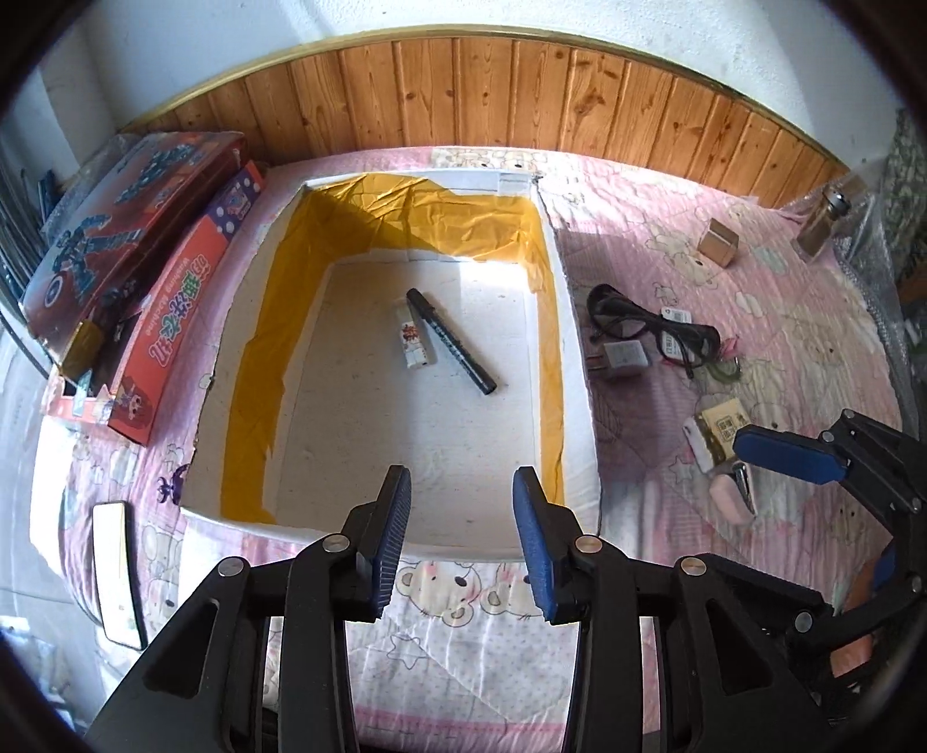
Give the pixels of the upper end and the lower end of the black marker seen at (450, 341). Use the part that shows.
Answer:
(408, 290) and (492, 392)
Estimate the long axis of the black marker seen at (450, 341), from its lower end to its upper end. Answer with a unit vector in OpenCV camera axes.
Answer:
x=-0.58, y=-0.73, z=0.37
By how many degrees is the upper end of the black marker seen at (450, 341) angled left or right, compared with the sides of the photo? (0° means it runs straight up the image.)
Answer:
39 degrees left.
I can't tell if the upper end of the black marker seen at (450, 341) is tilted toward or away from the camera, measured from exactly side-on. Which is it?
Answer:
Away from the camera.
